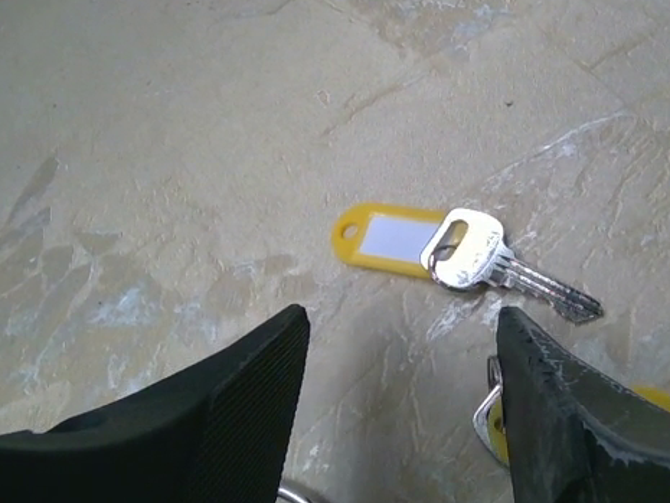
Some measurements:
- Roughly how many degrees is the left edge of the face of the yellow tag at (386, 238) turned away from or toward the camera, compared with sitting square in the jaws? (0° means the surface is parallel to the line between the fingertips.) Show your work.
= Normal (right, down, forward): (-0.43, -0.43, -0.79)
Line between the fingertips: (0.99, 0.01, -0.16)
Result: Away from the camera by 17 degrees.
